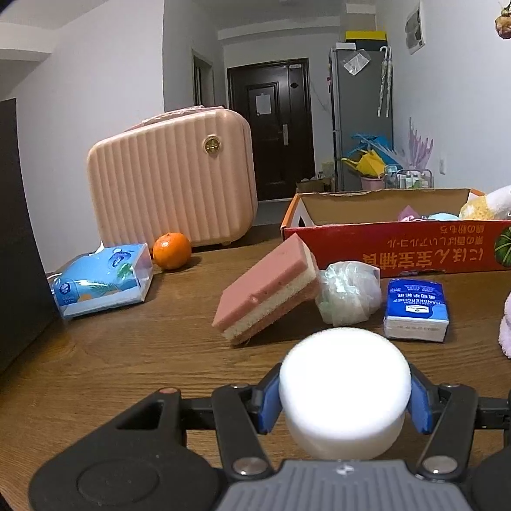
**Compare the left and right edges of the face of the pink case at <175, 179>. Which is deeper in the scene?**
left

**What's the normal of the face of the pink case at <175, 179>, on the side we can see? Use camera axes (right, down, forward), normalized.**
(-0.10, 0.35, -0.93)

